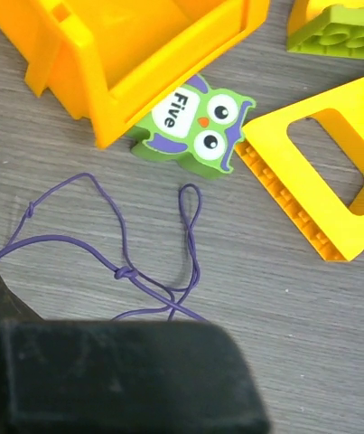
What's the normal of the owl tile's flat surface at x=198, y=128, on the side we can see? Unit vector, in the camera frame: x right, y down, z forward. x=0.46, y=-0.11, z=-0.88
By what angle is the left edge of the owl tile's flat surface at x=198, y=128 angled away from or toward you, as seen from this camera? toward by 30 deg
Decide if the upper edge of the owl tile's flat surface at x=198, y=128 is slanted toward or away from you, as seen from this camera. away
